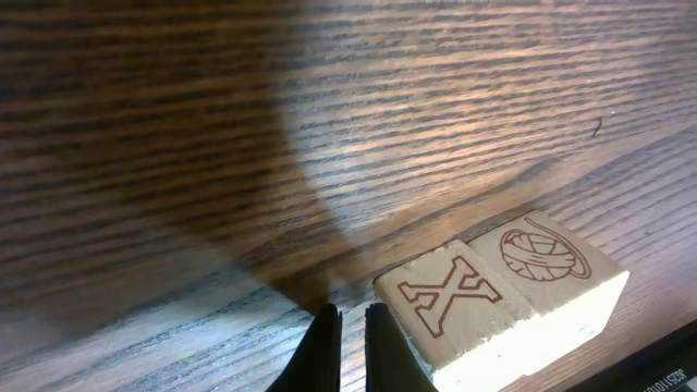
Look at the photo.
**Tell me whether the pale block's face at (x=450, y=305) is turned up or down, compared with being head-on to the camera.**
up

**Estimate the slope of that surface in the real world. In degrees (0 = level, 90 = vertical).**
86°

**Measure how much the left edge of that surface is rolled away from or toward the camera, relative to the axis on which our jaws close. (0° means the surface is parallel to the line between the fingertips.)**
away by 7°

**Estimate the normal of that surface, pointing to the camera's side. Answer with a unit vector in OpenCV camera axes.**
[-0.12, -0.76, -0.64]

